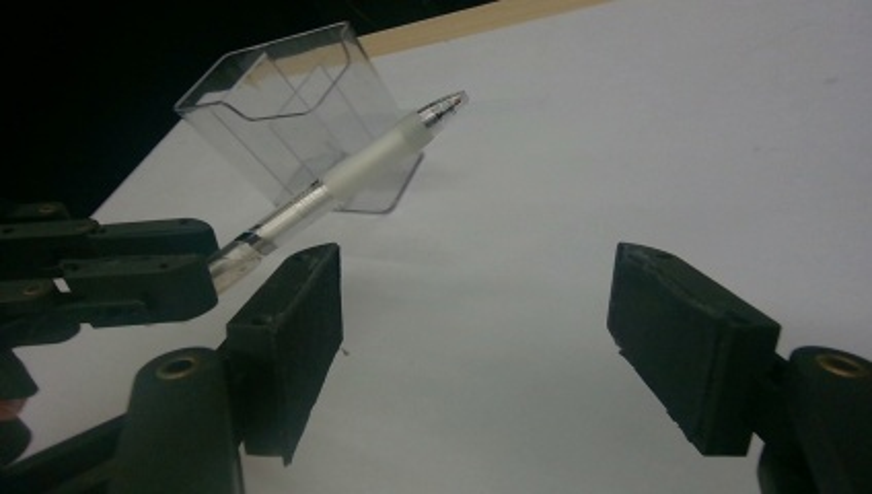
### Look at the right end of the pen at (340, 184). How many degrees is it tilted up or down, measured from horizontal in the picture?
35 deg up

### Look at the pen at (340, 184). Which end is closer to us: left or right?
right

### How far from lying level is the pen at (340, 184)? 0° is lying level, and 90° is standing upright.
7 deg

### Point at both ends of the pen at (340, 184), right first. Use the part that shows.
(466, 94) and (206, 279)

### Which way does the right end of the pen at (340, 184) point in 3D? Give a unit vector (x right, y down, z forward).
x=0.82, y=-0.52, z=-0.23

